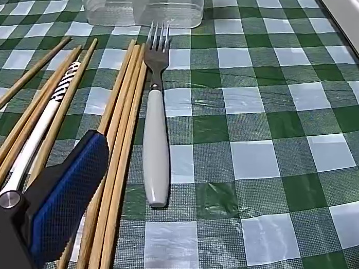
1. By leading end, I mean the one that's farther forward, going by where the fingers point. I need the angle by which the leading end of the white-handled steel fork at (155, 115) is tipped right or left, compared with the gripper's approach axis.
Left by 11 degrees
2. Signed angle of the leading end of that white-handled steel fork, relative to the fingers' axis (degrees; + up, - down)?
20
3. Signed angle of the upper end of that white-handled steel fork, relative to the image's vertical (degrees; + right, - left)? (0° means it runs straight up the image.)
0
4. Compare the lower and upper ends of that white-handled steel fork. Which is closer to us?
Lower
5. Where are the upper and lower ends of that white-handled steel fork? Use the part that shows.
(158, 23) and (157, 207)
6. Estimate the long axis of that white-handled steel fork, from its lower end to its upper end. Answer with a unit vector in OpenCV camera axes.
(-0.05, -0.76, 0.64)
